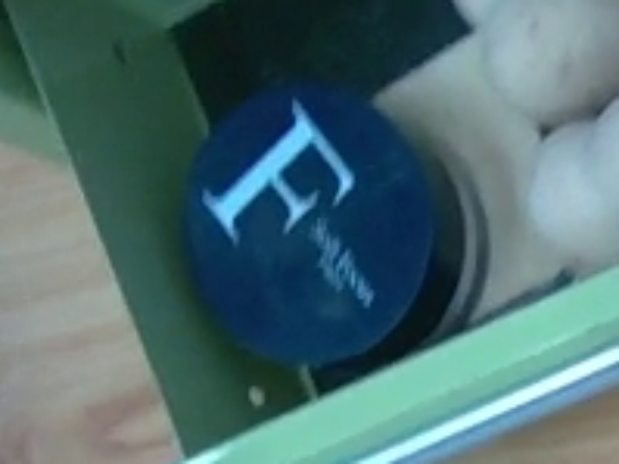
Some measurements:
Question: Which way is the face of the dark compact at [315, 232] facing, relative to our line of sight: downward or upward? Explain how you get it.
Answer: Normal (right, down, forward): [-0.56, -0.17, -0.81]
Result: Upward.

